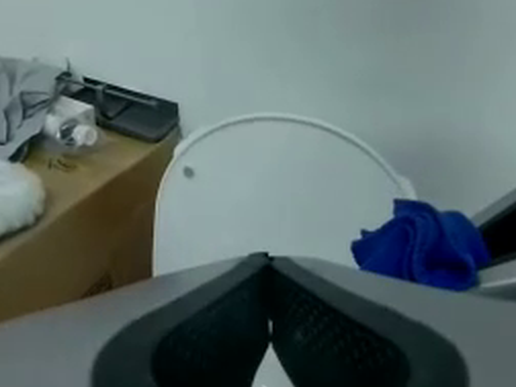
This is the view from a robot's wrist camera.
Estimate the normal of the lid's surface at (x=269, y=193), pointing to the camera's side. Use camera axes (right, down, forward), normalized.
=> x=-0.27, y=0.42, z=-0.86
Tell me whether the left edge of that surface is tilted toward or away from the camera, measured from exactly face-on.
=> Away from the camera.
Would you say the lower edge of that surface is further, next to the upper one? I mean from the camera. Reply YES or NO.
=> YES
